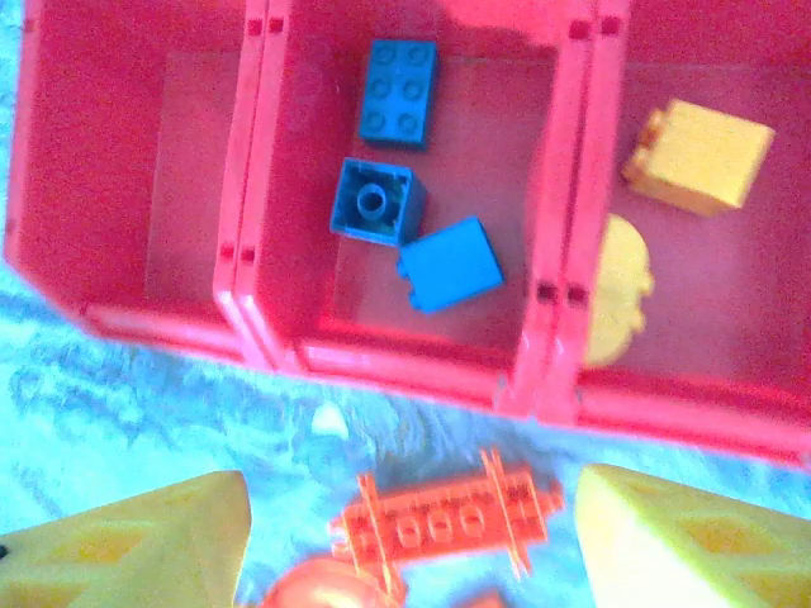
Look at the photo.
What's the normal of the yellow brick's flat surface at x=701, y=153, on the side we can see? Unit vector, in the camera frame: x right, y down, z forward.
[-0.22, 0.03, -0.98]

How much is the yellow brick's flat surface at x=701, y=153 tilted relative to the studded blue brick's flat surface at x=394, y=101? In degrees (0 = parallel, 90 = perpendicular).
3°

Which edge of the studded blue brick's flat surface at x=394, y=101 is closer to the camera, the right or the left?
right

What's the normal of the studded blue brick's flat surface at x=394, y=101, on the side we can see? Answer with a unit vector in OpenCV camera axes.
[-0.17, 0.05, -0.99]

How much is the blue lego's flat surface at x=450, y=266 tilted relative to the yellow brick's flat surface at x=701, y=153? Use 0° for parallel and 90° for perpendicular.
1°

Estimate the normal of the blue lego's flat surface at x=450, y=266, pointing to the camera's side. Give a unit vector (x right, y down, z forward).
[-0.23, 0.03, -0.97]

